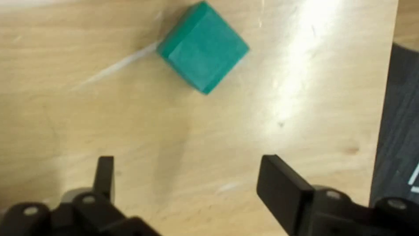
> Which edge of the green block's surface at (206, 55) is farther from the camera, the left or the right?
right
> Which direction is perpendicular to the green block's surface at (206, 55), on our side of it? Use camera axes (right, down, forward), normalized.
(0.26, 0.20, -0.94)
